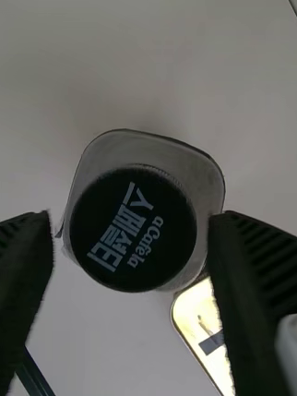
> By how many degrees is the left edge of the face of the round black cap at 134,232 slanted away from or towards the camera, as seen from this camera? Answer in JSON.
{"direction": "away", "degrees": 5}
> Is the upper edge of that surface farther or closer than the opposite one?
closer
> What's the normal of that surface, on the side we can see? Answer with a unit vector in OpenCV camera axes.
[-0.06, 0.08, -1.00]
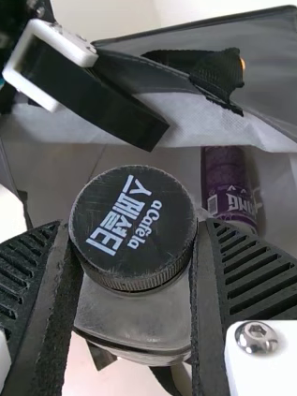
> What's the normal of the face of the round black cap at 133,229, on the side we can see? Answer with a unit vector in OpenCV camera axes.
[-0.06, -0.44, -0.90]
